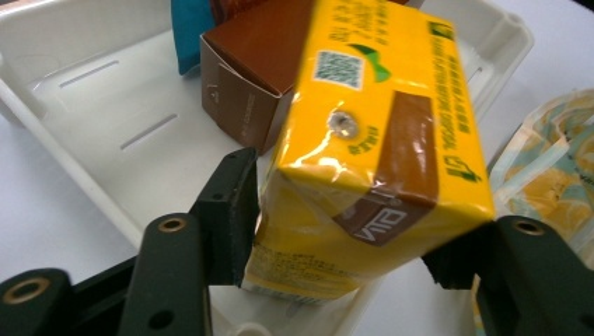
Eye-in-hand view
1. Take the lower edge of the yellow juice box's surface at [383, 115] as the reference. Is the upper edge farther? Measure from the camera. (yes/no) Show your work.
Normal (right, down, forward): (0.15, -0.49, -0.86)
Result: yes
